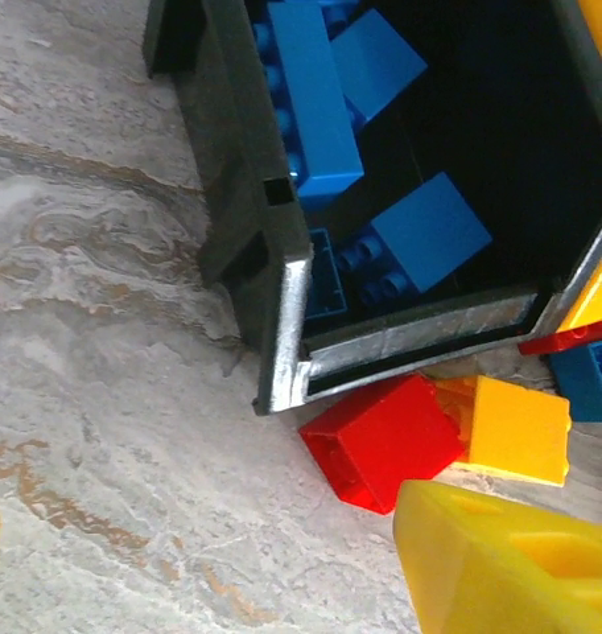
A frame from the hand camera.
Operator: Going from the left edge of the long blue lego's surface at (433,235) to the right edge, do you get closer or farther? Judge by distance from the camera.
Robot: farther
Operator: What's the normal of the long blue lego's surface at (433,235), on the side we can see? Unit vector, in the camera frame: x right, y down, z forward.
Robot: [0.37, -0.18, -0.91]
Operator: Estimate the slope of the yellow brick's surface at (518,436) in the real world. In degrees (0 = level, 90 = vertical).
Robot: 1°
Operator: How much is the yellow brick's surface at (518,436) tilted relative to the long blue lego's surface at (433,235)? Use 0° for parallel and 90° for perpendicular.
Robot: 1°
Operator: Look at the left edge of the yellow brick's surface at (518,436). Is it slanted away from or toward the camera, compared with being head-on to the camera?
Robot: toward
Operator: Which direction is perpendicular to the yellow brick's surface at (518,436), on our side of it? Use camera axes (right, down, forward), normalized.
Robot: [0.39, -0.19, -0.90]
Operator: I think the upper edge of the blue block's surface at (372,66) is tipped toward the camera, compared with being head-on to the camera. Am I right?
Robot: no
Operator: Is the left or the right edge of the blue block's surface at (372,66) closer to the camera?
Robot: left
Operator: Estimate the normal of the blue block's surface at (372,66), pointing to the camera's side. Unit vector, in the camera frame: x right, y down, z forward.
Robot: [0.38, -0.18, -0.91]
